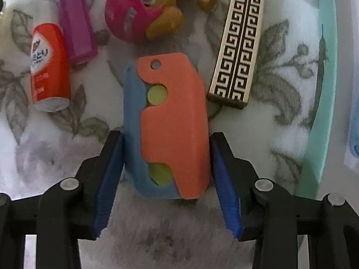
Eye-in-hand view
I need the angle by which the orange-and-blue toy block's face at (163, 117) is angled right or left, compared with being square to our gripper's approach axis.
Left by 14°
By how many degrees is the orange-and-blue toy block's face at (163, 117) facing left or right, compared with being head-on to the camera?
Left by 12°
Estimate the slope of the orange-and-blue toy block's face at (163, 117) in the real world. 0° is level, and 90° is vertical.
4°
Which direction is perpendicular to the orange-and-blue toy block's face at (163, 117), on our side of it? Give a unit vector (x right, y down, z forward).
x=-0.15, y=-0.06, z=-0.99
